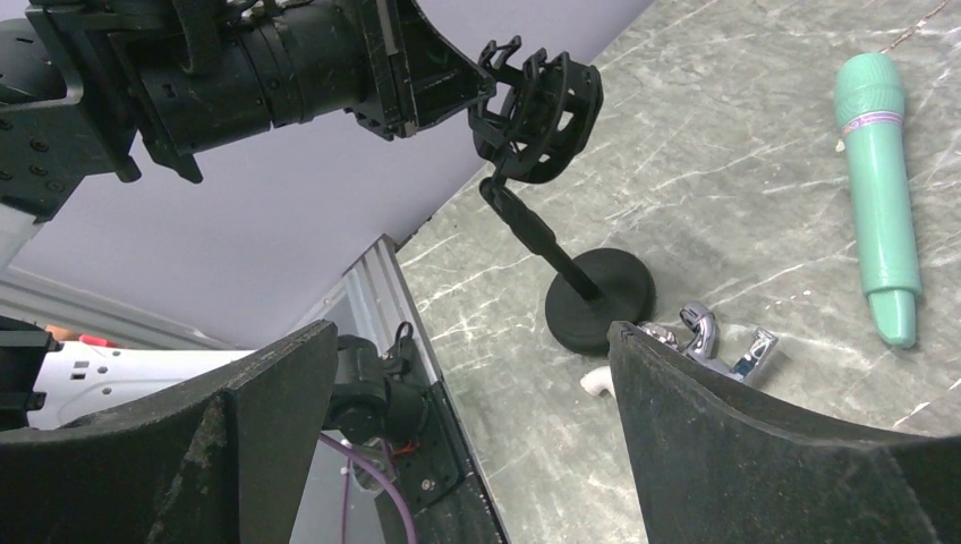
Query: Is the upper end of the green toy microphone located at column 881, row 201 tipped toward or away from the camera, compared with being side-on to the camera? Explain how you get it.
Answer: Ends: upper column 864, row 54; lower column 897, row 347
Axis, lower to upper (right, down, forward): (0.17, -0.93, 0.32)
Result: Away from the camera
